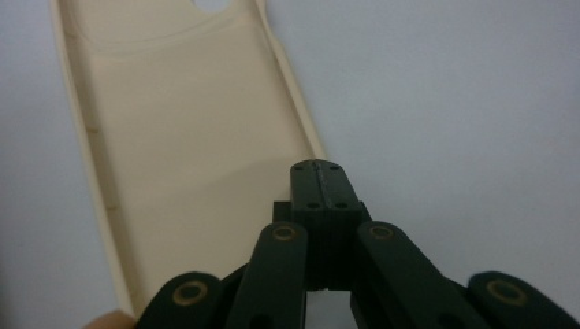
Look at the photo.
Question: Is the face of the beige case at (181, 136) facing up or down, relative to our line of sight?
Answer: up

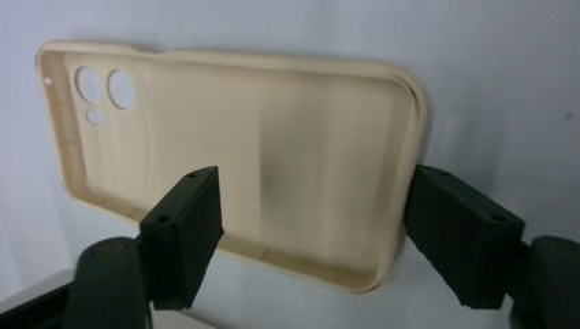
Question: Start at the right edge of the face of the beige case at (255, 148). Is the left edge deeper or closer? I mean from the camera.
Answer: deeper

